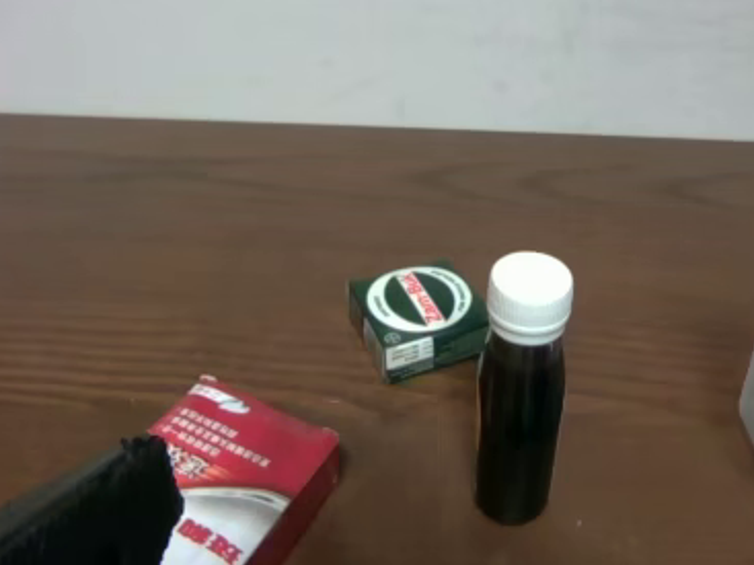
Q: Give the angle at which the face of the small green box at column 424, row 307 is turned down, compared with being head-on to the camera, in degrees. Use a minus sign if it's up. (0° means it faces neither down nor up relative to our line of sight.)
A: -47
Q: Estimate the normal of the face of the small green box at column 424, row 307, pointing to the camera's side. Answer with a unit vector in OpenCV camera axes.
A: x=-0.01, y=-0.75, z=-0.66
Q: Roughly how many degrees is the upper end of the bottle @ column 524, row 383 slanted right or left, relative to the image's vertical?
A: 5 deg right
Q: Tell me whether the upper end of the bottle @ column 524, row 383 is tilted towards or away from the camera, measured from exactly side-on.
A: towards
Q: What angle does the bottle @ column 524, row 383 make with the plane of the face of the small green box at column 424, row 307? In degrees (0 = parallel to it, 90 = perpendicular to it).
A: 77 deg
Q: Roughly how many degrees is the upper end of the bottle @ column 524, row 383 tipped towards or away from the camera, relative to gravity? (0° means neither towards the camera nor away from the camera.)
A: 7 deg away
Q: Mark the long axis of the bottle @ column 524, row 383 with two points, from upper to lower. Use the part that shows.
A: column 534, row 253 and column 512, row 524
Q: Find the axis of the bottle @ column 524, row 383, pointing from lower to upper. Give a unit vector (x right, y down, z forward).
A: x=-0.03, y=-0.88, z=-0.48
